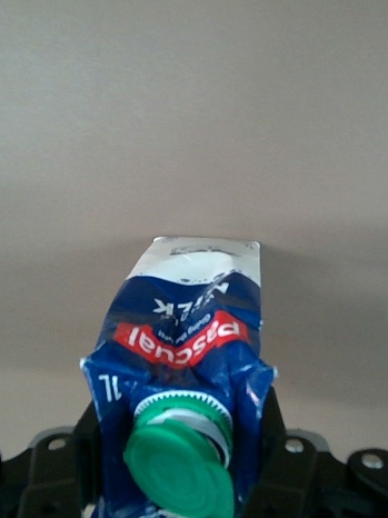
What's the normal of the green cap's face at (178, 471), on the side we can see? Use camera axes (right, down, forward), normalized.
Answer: x=-0.34, y=0.32, z=-0.88
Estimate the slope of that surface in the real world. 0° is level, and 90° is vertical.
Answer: 15 degrees.
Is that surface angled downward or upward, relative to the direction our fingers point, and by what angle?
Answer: 12 degrees downward.
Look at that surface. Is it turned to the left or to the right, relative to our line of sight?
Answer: To the left.
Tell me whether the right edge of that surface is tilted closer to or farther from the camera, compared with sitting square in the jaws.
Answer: Closer to the camera.
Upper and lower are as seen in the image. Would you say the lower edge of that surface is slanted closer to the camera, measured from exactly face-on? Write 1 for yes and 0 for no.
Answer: 0
